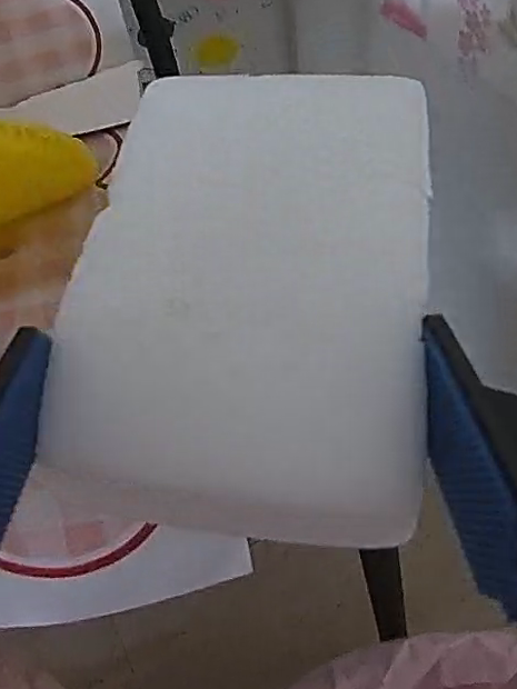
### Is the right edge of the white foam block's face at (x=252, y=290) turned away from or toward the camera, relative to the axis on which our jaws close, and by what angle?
Toward by 8 degrees.

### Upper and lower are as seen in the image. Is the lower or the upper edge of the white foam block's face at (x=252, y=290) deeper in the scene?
Upper.

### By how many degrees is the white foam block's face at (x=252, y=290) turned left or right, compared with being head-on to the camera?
Left by 7 degrees.

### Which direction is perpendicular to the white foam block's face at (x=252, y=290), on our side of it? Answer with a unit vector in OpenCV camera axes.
[-0.10, -0.50, -0.86]

